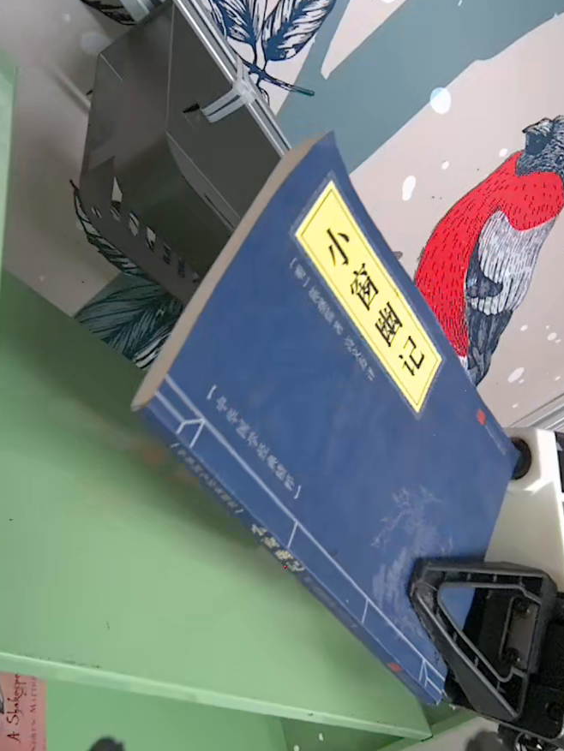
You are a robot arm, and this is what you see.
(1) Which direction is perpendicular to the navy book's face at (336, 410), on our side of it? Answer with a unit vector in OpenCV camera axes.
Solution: (0.66, -0.08, -0.75)
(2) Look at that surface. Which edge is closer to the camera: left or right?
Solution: Left.
